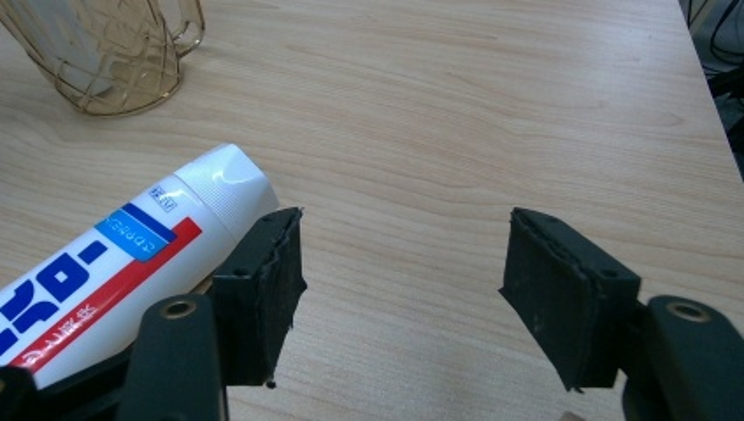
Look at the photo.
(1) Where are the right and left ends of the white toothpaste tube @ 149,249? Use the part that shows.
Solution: 255,166 and 1,364
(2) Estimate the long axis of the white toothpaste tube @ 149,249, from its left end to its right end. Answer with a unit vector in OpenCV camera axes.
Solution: x=0.67, y=-0.65, z=0.36
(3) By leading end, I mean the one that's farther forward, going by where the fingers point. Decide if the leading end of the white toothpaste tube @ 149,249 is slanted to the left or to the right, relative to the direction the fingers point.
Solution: right
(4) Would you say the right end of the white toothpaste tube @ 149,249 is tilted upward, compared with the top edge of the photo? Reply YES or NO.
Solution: YES
